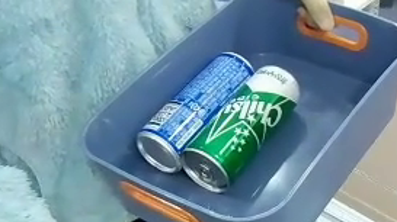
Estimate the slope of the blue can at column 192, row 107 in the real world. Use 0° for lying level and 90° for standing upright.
1°
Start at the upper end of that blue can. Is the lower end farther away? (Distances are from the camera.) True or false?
false
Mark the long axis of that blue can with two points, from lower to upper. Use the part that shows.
column 145, row 160 and column 241, row 56
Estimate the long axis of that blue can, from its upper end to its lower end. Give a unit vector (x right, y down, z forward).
[-0.56, 0.64, -0.53]
